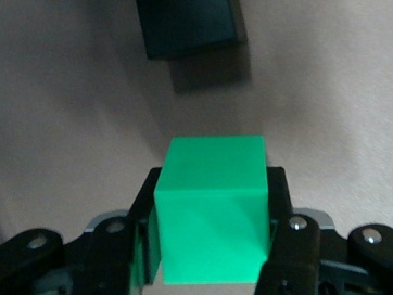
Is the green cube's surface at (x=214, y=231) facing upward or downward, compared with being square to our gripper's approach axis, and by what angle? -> 2 degrees down
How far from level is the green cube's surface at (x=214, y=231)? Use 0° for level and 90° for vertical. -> 10 degrees
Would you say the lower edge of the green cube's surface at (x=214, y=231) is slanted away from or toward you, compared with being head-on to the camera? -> Away
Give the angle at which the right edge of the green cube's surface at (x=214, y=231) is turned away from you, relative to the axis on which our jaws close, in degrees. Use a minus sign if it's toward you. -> -3
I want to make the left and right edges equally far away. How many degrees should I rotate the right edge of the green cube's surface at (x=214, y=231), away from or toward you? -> Turn it 7 degrees away from me
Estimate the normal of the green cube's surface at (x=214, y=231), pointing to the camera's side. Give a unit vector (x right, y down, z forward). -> x=-0.15, y=0.39, z=-0.91
